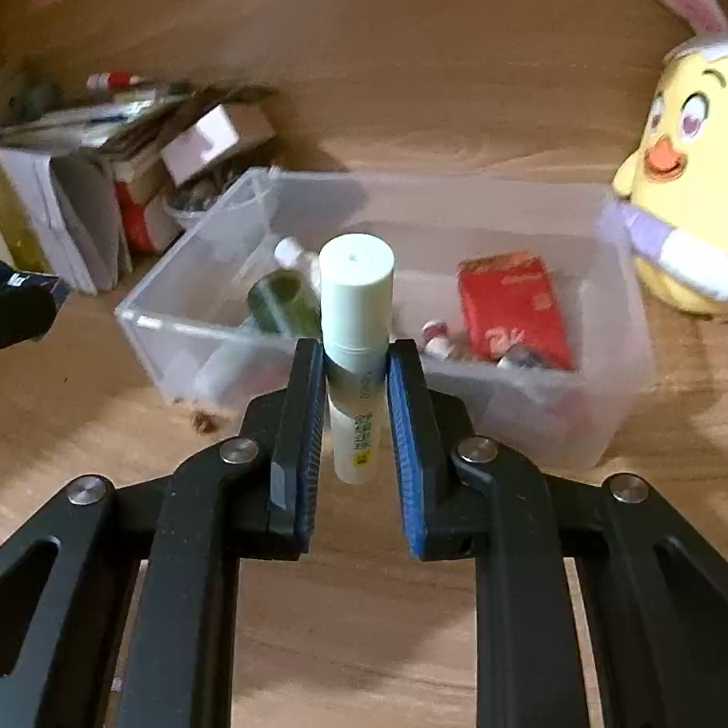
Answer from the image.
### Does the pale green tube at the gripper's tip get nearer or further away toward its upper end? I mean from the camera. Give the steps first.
Ends: upper (359, 233); lower (355, 483)
Axis, lower to upper (right, down, forward): [0.02, -0.65, -0.76]
Result: Nearer.

